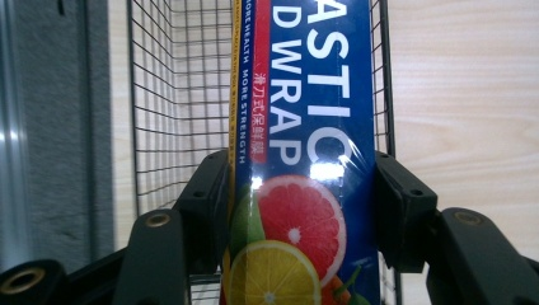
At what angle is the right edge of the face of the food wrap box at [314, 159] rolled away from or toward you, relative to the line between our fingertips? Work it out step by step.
Normal (right, down, forward): (0.04, -0.14, -0.99)
Line between the fingertips: (1.00, 0.00, 0.00)
Result: 2 degrees away from me.
